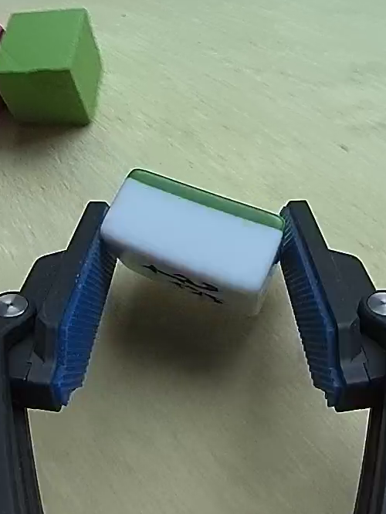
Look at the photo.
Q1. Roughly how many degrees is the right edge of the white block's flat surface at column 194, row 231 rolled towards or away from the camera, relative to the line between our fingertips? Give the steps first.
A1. Normal (right, down, forward): x=-0.08, y=-0.32, z=-0.94
Line between the fingertips: x=1.00, y=0.00, z=-0.01
Result: 4 degrees towards the camera

